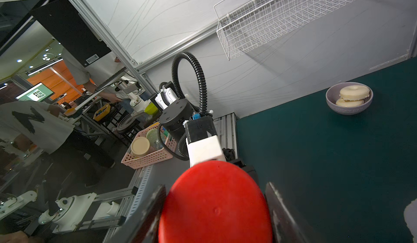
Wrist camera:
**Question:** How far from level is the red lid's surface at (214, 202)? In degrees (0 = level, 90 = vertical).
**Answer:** 32°

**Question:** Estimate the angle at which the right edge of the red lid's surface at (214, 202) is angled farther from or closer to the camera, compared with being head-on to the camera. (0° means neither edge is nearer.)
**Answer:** 4° farther from the camera

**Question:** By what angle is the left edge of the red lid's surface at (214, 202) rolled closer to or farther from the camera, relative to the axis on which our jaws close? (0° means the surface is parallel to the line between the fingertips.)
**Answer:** 3° closer to the camera

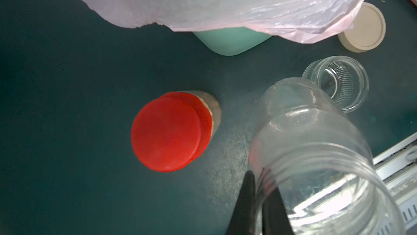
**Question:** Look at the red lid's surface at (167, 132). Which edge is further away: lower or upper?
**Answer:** the lower edge

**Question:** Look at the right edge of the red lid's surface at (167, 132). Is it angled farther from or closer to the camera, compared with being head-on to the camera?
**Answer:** closer to the camera

